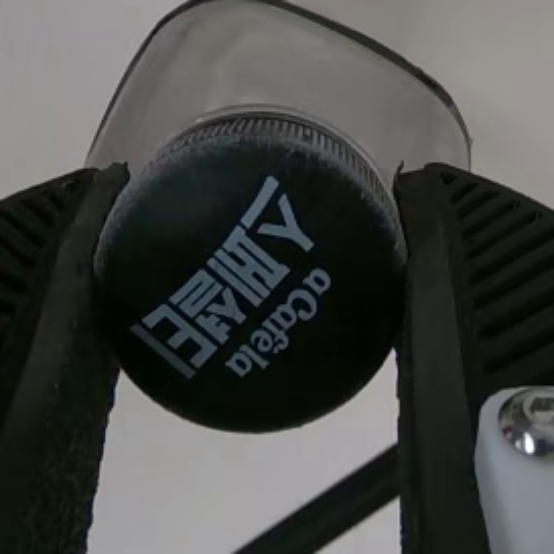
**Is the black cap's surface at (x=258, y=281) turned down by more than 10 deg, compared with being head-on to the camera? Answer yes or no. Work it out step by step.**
Normal (right, down, forward): x=-0.07, y=0.34, z=-0.94
Result: yes

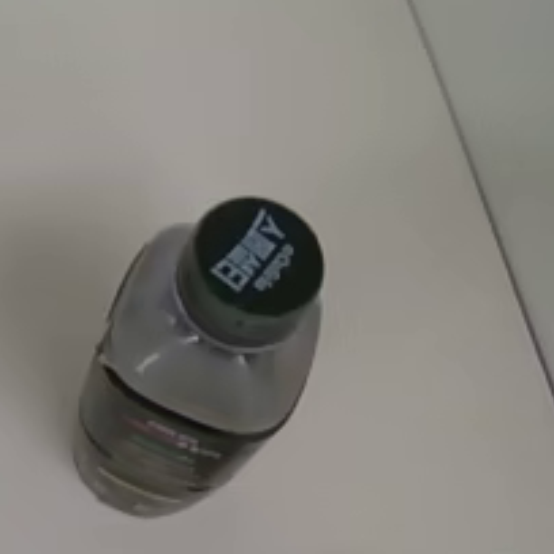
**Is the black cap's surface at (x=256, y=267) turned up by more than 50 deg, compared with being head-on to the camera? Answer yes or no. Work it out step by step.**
Normal (right, down, forward): x=0.30, y=-0.47, z=-0.83
Result: no

